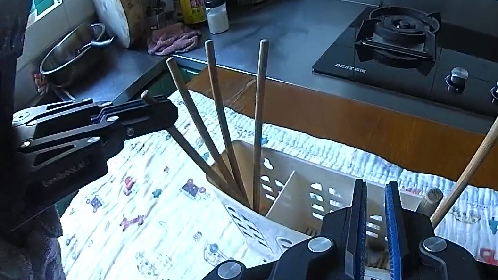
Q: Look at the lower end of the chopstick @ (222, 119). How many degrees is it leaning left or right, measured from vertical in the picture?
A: 13 degrees right
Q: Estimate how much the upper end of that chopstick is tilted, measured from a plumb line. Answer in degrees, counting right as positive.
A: 5
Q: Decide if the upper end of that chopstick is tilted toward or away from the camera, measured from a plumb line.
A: away
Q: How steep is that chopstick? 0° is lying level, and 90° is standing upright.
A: 68 degrees
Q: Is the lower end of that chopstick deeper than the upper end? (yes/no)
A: yes
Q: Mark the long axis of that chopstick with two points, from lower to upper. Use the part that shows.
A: (243, 197) and (208, 40)
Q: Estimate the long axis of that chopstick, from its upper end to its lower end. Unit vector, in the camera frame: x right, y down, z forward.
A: x=0.21, y=0.91, z=0.36
